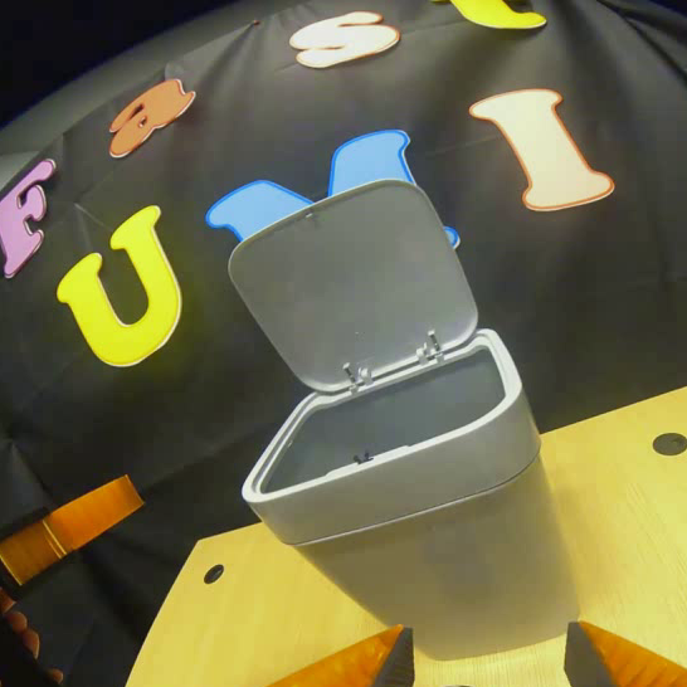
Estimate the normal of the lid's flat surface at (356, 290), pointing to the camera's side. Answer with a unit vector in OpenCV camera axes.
[-0.14, 0.30, -0.94]

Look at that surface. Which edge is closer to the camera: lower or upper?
upper

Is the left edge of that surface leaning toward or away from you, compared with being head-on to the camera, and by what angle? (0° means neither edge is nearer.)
7° away

